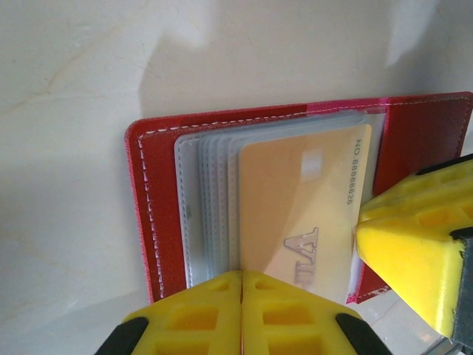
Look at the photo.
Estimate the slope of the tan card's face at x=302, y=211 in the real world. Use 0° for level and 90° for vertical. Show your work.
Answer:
Normal (right, down, forward): x=0.49, y=0.30, z=-0.82
Up: x=0.49, y=0.31, z=-0.81
Result: 1°
